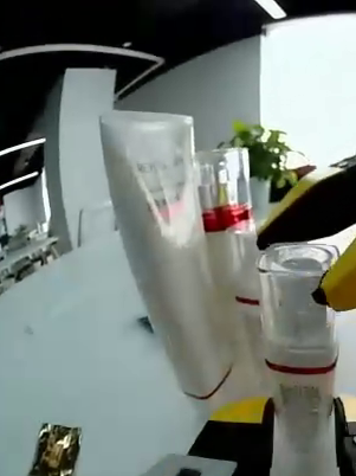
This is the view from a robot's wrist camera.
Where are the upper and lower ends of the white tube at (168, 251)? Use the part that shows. (146, 102) and (219, 394)
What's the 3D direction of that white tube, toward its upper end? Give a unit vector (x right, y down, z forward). x=-0.25, y=-0.96, z=-0.14
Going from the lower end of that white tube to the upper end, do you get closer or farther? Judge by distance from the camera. closer
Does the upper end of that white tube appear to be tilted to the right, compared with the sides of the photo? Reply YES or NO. NO
